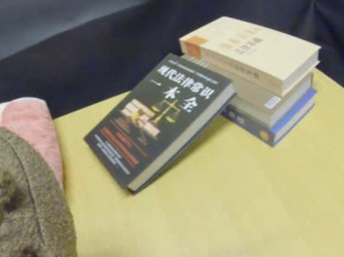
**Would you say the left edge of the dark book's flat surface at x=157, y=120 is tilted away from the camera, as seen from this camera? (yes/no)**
yes

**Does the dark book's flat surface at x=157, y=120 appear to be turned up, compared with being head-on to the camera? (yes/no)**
yes

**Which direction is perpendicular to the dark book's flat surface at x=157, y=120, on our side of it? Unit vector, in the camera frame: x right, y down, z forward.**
(-0.39, -0.48, -0.79)

